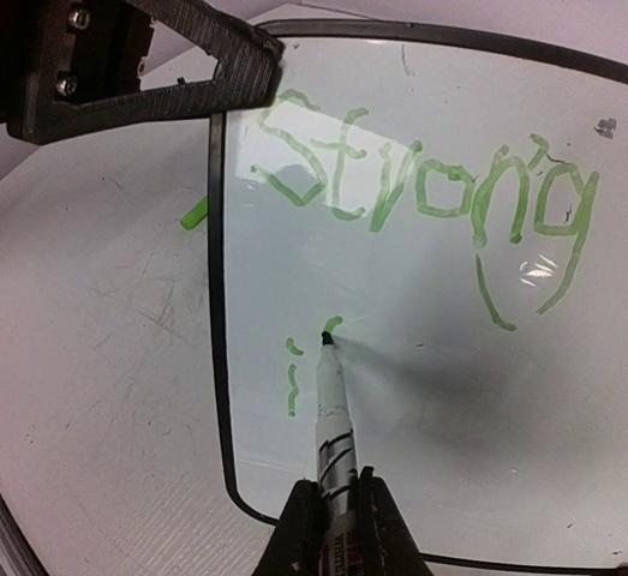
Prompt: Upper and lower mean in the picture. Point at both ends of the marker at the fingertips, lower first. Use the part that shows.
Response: (x=345, y=575) and (x=326, y=331)

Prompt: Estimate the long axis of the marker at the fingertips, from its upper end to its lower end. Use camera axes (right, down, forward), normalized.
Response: (0.01, 0.45, -0.89)

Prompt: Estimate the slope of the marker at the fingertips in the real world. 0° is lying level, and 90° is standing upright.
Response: 30 degrees.

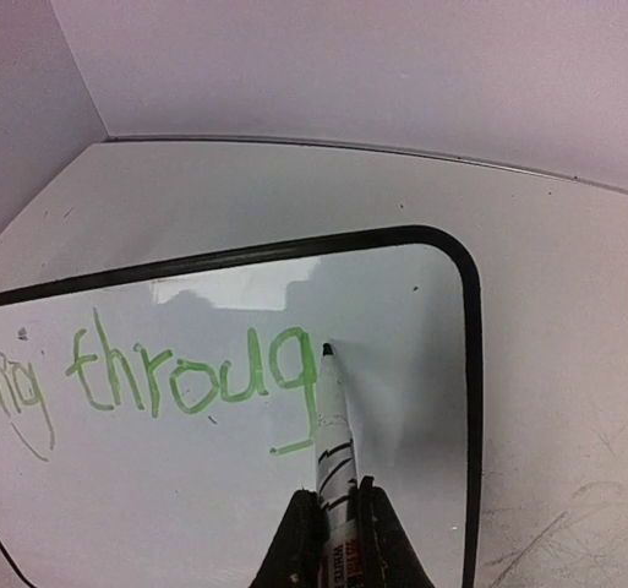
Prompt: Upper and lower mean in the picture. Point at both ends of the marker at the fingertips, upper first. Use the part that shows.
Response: (x=326, y=343) and (x=346, y=587)

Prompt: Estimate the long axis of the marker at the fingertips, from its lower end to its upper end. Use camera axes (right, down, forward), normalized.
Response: (-0.01, -0.36, 0.93)

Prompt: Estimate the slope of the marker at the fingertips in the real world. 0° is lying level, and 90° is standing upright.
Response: 28 degrees.

